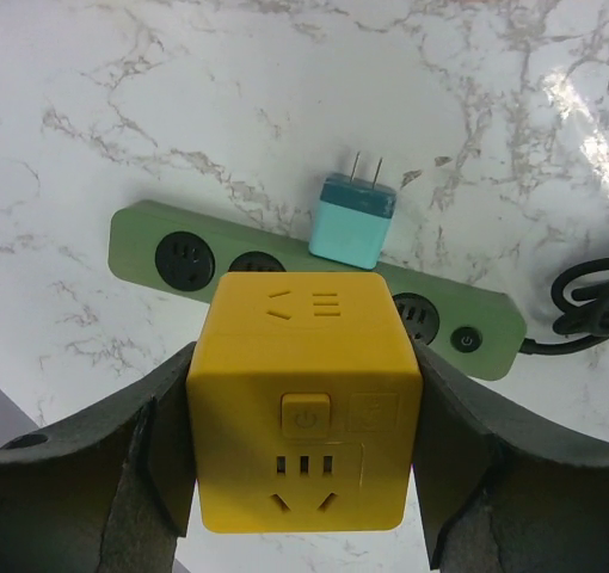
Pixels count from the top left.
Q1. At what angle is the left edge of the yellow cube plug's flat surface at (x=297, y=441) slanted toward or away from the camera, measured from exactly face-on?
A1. toward by 1 degree

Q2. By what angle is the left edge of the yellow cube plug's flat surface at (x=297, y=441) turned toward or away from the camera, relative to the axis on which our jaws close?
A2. toward by 2 degrees

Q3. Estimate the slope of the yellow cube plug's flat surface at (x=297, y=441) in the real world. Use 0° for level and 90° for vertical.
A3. 10 degrees

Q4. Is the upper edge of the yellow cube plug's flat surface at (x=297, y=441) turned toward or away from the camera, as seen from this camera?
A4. toward

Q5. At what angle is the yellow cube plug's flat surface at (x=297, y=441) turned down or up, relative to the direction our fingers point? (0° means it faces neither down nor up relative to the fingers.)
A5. up by 28 degrees

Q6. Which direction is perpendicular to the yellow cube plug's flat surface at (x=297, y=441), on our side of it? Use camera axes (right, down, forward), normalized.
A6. [0.02, 0.37, -0.93]

